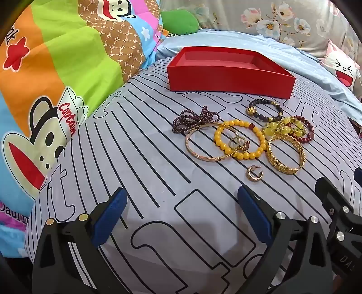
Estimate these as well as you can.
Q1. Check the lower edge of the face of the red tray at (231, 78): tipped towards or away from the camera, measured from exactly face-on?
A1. away

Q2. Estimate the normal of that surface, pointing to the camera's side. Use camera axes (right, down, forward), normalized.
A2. (-0.13, 0.79, -0.60)

